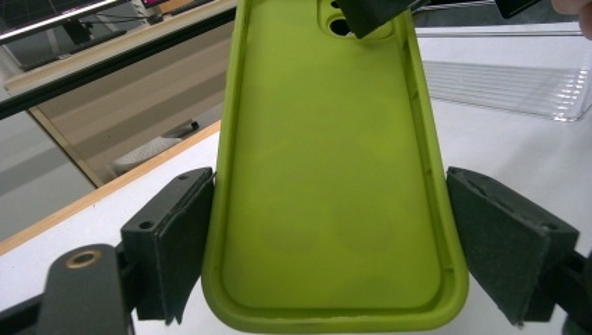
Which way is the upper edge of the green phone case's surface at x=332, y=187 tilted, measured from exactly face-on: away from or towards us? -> Away.
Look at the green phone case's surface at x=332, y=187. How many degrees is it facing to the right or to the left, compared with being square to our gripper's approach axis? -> Right by 1 degree.
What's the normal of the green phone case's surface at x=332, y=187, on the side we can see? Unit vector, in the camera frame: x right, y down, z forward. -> (0.01, -0.39, -0.92)
